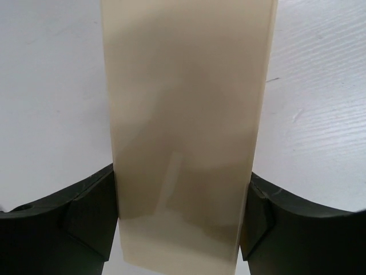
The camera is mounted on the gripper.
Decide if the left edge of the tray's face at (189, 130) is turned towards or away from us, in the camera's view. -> Away
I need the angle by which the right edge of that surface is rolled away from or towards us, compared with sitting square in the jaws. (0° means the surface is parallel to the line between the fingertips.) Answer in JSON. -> {"direction": "towards", "degrees": 13}
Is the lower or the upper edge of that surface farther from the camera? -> Lower
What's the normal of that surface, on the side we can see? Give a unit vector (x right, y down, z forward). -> (-0.23, 0.34, -0.91)
